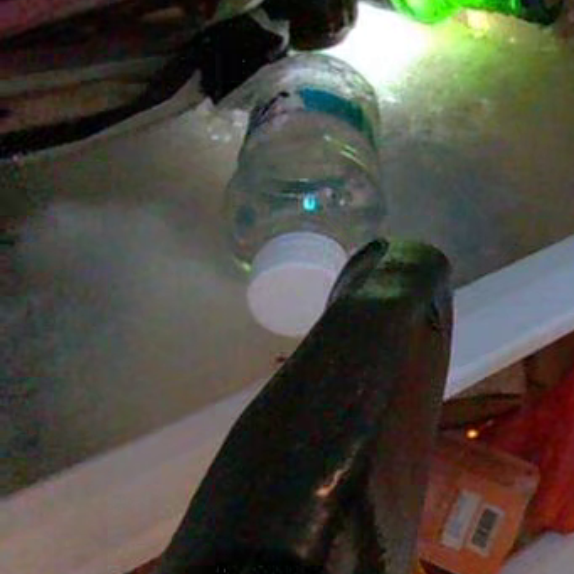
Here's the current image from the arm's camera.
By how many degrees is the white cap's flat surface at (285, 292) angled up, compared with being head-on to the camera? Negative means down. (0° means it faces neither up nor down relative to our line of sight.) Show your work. Normal (right, down, forward): (-0.15, 0.24, -0.96)
Result: -14
